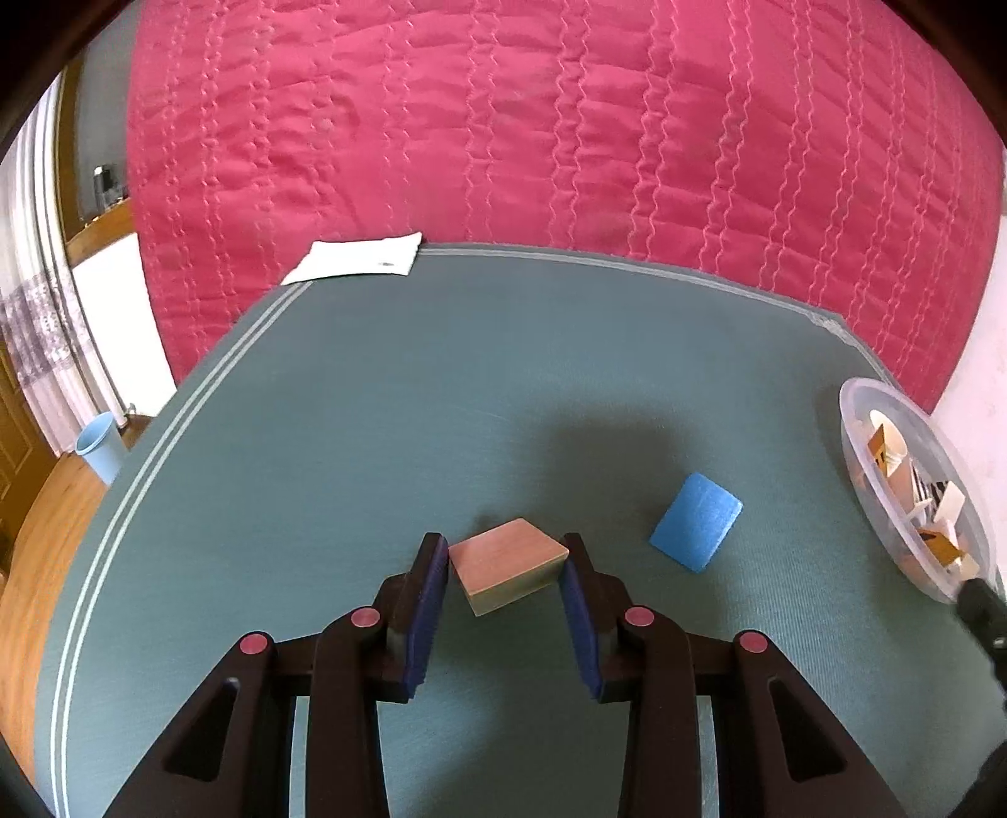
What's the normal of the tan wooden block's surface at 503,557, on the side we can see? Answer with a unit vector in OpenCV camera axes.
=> x=-0.16, y=-0.94, z=-0.30
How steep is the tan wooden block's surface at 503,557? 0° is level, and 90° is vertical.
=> 27°
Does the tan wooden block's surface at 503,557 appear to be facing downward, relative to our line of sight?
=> no
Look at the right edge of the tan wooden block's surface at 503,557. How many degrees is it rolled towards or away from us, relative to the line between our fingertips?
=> 10° towards us
